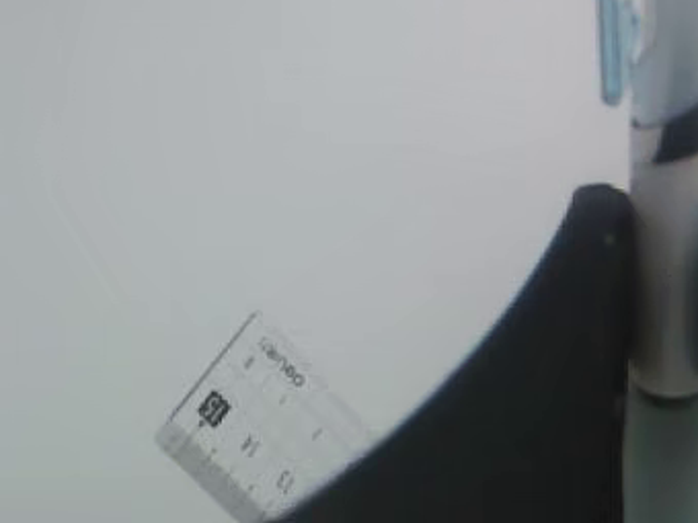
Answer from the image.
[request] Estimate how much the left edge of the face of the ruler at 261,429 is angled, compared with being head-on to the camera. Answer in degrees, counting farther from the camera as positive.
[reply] -34
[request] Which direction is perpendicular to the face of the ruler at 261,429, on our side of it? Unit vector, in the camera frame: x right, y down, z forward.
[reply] [0.62, -0.15, -0.77]
